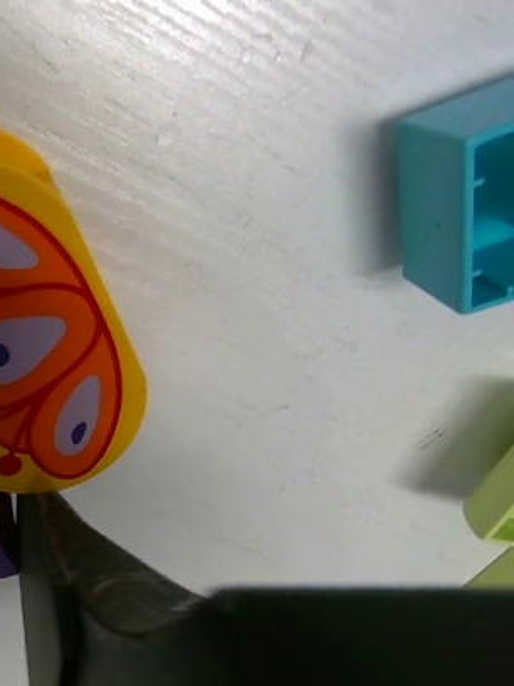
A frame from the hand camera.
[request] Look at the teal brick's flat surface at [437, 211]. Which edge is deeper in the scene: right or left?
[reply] Left.
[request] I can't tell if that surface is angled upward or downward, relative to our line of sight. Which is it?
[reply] Down.
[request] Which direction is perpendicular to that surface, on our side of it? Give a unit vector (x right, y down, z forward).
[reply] x=-0.93, y=0.29, z=-0.24
